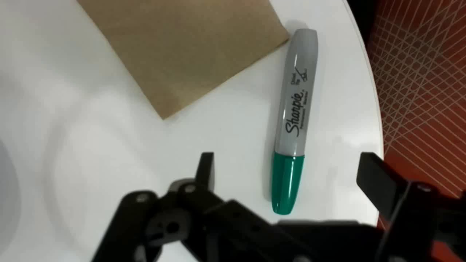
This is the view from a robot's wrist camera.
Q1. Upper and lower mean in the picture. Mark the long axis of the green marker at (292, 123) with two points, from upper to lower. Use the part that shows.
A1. (304, 28) and (281, 214)

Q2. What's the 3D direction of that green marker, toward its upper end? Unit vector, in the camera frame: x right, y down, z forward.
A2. x=0.06, y=-0.97, z=-0.25

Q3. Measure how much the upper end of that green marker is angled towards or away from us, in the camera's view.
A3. 13 degrees towards

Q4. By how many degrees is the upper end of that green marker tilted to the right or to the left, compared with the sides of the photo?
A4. 7 degrees right

